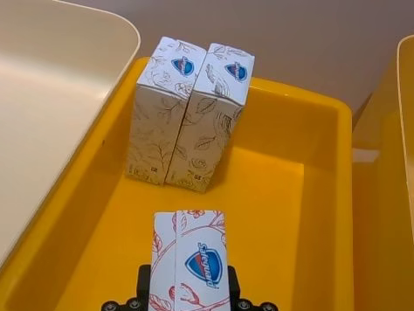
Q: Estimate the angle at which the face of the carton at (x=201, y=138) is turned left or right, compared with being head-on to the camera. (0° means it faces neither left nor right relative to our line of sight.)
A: 13° left
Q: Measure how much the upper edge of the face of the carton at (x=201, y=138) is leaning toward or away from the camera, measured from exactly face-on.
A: 42° toward
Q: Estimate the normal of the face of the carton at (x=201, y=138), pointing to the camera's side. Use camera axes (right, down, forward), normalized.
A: x=-0.16, y=0.69, z=-0.71
